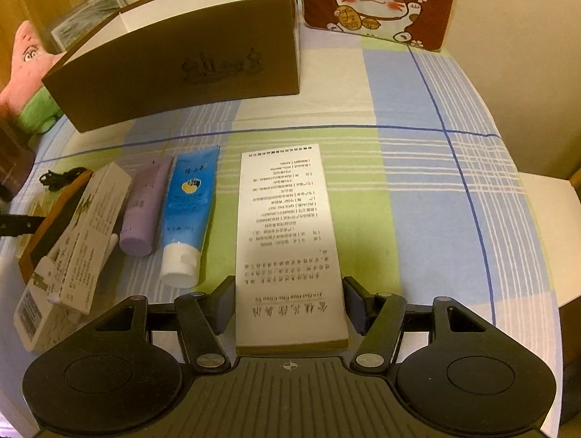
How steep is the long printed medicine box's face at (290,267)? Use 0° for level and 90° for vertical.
4 degrees
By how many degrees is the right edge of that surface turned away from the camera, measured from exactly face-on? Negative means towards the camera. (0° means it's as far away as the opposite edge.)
-8
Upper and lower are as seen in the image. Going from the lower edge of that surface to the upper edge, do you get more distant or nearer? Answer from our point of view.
more distant
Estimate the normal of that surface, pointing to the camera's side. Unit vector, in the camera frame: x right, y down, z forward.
x=-0.13, y=-0.53, z=-0.84
